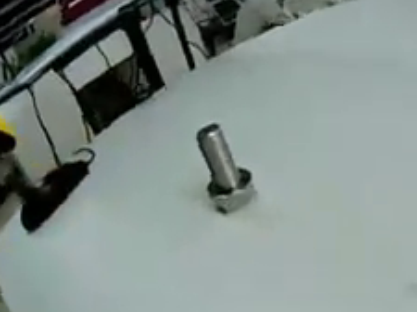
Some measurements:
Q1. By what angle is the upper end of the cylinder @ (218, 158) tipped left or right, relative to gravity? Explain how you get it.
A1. Ends: upper (205, 126); lower (232, 190)
Axis, lower to upper (right, down, forward): (-0.38, -0.83, -0.40)
Up: (-0.37, -0.82, -0.45)
Result: 0°

